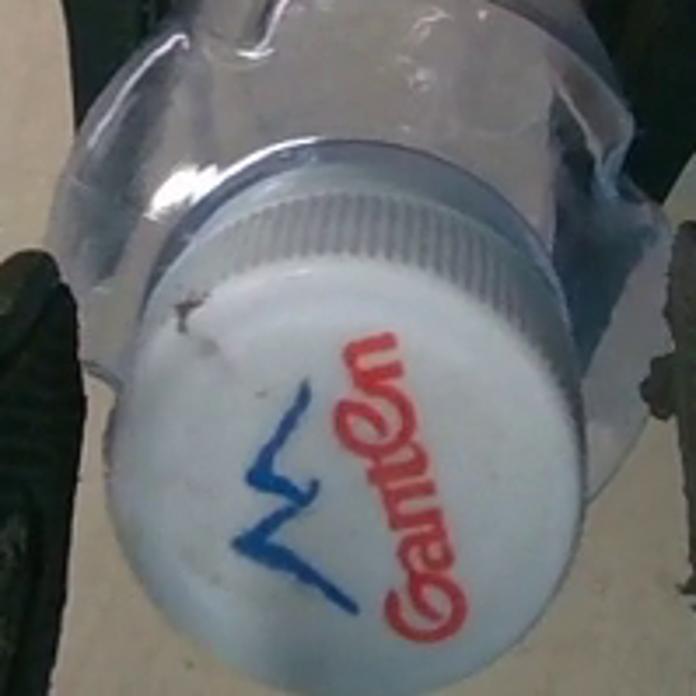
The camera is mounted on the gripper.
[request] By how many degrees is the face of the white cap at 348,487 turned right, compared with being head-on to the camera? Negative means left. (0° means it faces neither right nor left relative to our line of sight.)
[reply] -5
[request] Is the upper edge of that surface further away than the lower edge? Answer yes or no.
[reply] no
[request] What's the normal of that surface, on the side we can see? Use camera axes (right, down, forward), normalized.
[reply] (-0.07, 0.47, -0.88)
